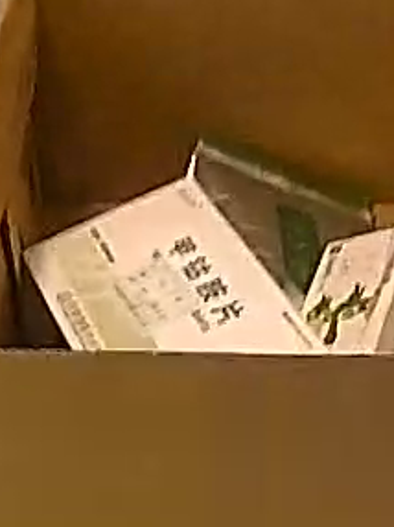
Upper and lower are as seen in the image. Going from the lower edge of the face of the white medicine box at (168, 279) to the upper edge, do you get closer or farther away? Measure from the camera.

Farther away

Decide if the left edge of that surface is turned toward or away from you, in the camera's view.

Away from me

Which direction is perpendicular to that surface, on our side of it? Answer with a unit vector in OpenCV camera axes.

x=-0.23, y=-0.75, z=-0.61

